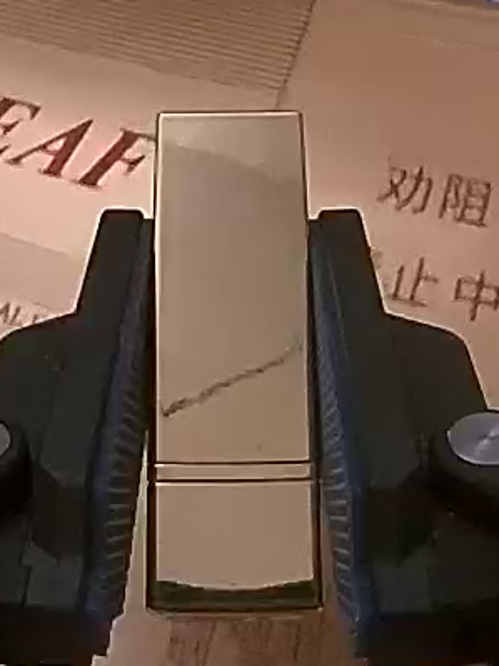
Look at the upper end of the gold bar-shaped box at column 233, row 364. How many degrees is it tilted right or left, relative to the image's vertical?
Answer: 1 deg left.
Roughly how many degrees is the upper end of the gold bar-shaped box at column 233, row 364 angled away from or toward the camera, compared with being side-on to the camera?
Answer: 18 deg away from the camera.
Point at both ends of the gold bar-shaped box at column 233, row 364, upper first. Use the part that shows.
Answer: column 230, row 112 and column 235, row 613
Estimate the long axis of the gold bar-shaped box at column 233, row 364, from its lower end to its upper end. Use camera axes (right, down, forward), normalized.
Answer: x=-0.02, y=-0.95, z=0.31
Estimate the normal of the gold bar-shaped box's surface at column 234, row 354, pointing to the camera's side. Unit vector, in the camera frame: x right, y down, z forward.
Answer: x=-0.01, y=-0.31, z=-0.95
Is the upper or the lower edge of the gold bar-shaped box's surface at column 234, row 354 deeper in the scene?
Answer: The upper edge.
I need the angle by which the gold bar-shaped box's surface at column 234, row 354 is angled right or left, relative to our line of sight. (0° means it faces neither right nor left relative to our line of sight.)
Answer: 1 deg left.
